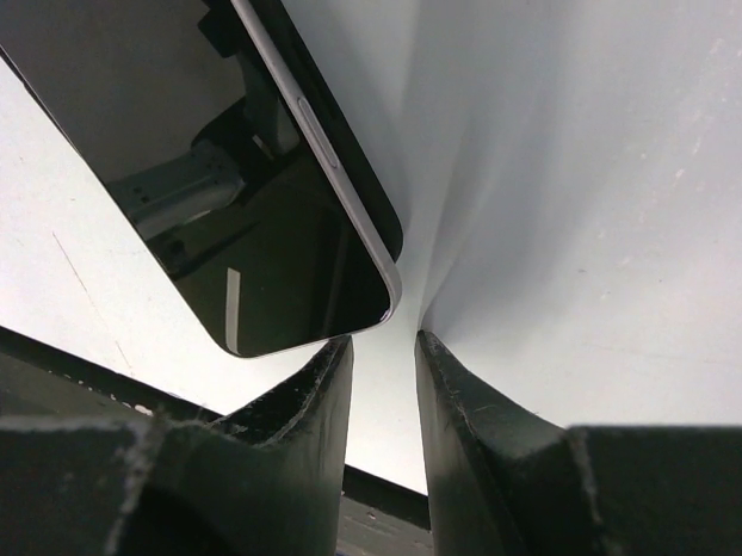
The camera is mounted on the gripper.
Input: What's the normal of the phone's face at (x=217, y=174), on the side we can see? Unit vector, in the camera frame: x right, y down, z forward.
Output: [-0.34, 0.49, -0.80]
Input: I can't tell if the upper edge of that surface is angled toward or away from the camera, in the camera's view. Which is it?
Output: toward
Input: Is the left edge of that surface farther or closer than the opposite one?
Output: farther
